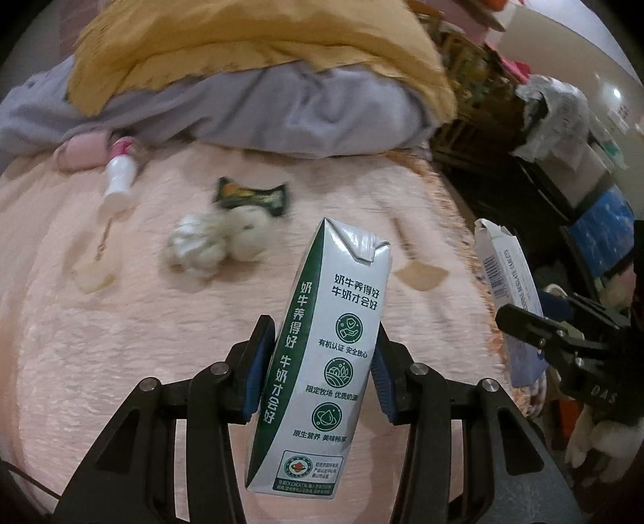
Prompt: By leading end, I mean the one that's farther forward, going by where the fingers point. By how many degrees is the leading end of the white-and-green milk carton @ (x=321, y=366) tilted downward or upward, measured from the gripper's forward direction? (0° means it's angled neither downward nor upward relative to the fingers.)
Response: 50 deg up

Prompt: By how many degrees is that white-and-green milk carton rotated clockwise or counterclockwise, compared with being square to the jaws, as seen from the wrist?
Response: 19 deg CW

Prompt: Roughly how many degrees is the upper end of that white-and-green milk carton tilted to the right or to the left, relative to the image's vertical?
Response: 16 deg right

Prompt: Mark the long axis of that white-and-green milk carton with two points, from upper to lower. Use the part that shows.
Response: (x=357, y=225) and (x=280, y=500)

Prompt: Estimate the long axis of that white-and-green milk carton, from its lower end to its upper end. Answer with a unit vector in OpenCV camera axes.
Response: x=0.26, y=-0.87, z=0.42

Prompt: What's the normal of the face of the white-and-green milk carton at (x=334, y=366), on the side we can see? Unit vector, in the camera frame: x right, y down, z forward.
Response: x=0.32, y=-0.33, z=-0.89

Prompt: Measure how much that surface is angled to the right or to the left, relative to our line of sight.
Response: 22 deg right

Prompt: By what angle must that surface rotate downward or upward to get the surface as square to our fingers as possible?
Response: turn it 35 deg down

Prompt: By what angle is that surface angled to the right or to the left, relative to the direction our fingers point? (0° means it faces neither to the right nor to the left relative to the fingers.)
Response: 21 deg right

